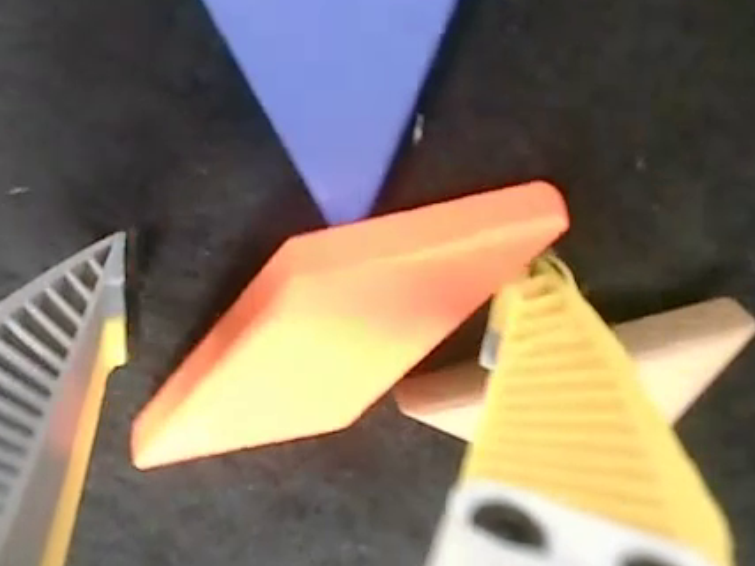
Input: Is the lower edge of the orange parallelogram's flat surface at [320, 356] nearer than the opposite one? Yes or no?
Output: No.
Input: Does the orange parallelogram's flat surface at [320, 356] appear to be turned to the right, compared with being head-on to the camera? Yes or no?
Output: Yes.
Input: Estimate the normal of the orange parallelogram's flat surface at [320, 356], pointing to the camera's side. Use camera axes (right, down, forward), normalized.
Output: [0.27, 0.75, -0.60]
